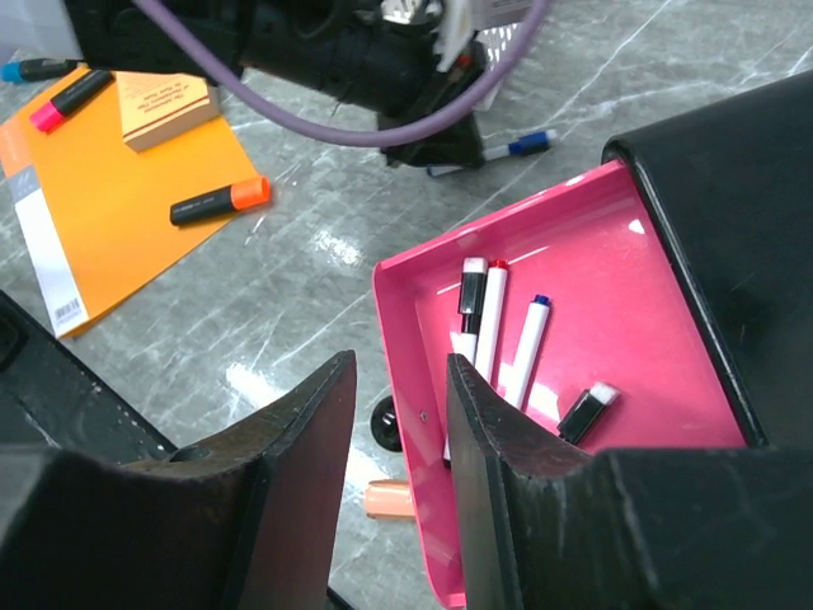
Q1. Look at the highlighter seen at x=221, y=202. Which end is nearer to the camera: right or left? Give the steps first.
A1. Ends: left x=168, y=217; right x=270, y=188
Axis, right to left (right, down, forward): x=-0.95, y=0.19, z=0.25
Result: right

